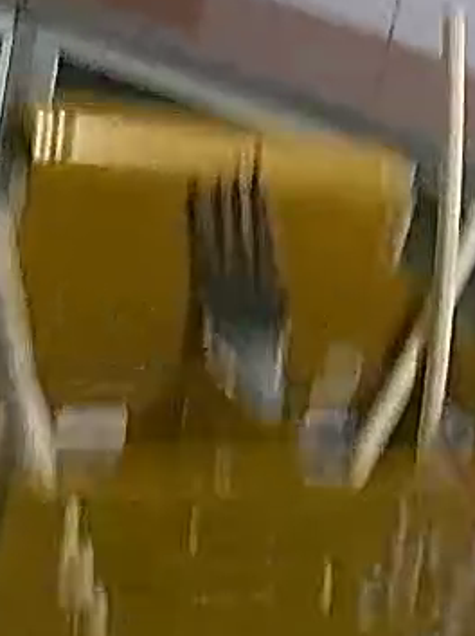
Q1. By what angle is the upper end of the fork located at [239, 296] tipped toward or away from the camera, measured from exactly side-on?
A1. toward the camera by 25°

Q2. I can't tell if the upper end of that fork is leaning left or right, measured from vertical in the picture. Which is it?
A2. left

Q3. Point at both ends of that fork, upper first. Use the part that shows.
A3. [216, 170] and [258, 424]

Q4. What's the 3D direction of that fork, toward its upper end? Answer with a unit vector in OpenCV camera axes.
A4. x=-0.14, y=-0.89, z=-0.43

